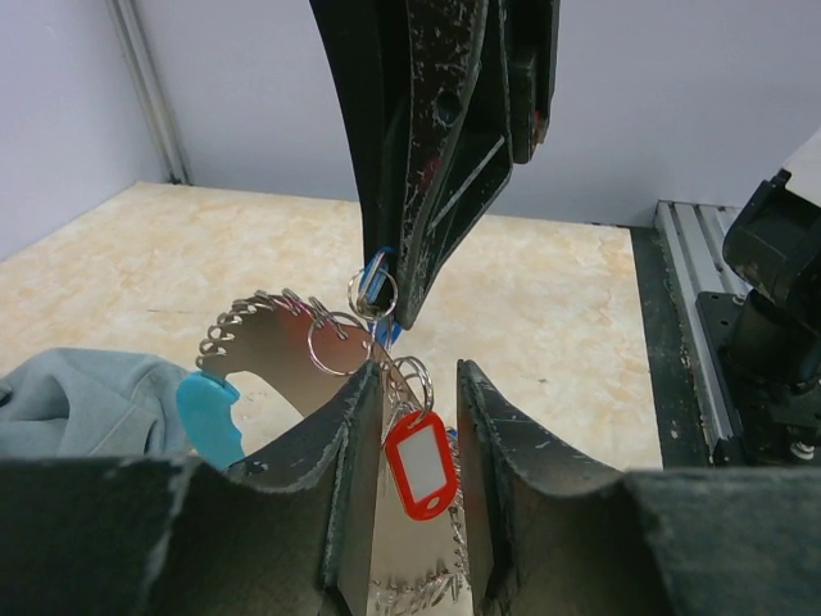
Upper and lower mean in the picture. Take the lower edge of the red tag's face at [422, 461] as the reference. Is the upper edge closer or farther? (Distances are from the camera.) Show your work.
Normal (right, down, forward): [0.27, 0.28, -0.92]
Result: closer
